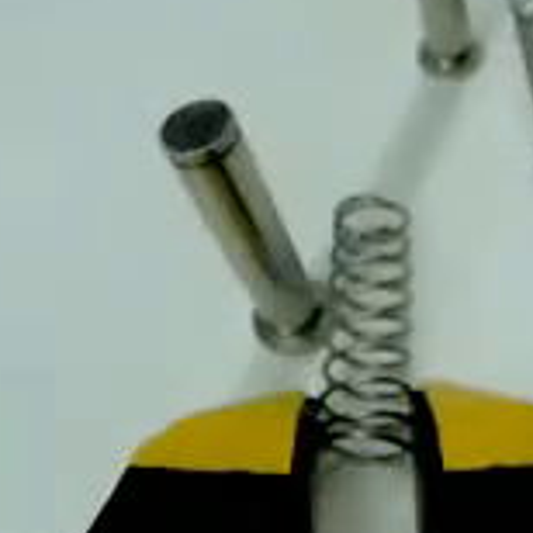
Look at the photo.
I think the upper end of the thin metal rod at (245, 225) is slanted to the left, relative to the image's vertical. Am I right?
yes

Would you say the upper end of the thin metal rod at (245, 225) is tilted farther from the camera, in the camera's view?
no

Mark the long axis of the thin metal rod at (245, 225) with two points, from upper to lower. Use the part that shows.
(188, 103) and (307, 345)

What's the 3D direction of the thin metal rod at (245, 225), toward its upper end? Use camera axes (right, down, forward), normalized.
[-0.26, -0.54, -0.80]

